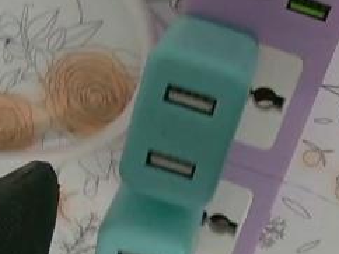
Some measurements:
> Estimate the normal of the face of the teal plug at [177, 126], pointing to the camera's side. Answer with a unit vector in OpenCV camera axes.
[-0.18, 0.36, -0.91]
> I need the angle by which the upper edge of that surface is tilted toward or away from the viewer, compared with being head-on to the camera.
Toward by 21 degrees.
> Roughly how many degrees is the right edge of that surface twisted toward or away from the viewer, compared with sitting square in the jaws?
Toward by 5 degrees.
